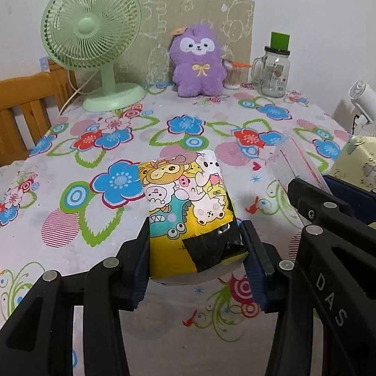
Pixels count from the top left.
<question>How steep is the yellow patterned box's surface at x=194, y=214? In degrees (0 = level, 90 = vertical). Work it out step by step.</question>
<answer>Normal (right, down, forward): x=0.12, y=-0.51, z=-0.85
Up: x=-0.01, y=-0.71, z=-0.71
Result: 16°.</answer>
